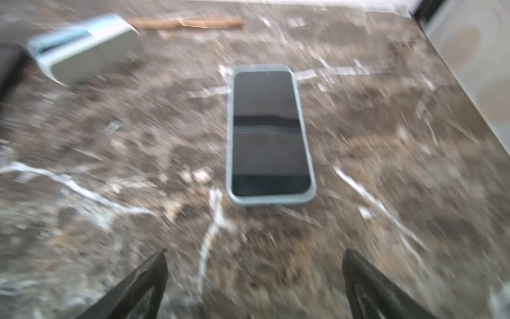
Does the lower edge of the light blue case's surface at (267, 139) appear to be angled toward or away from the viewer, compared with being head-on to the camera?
toward
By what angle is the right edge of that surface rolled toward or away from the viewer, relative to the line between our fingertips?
1 degree away
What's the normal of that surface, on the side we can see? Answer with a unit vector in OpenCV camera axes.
x=0.03, y=-0.48, z=-0.88
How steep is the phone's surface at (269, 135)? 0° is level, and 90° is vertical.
1 degree
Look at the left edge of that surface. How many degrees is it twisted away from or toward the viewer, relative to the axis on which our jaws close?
1 degree toward
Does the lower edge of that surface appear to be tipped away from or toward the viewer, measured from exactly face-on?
toward
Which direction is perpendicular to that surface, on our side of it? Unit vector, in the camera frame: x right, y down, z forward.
x=0.03, y=-0.48, z=-0.88
